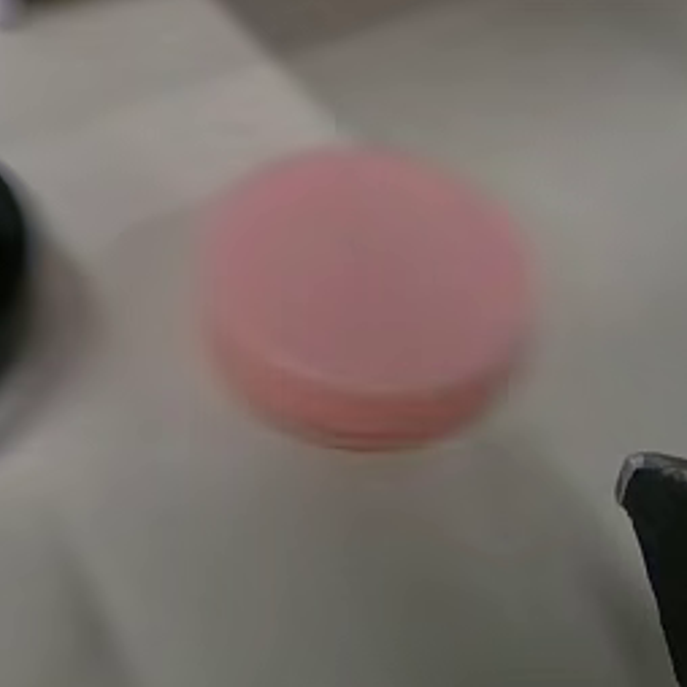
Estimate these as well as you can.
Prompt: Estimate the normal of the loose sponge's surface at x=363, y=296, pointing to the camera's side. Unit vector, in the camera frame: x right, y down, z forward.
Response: x=0.04, y=-0.63, z=-0.78

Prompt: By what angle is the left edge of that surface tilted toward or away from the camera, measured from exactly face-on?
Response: 4 degrees toward.

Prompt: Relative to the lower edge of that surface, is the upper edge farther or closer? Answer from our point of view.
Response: Farther.

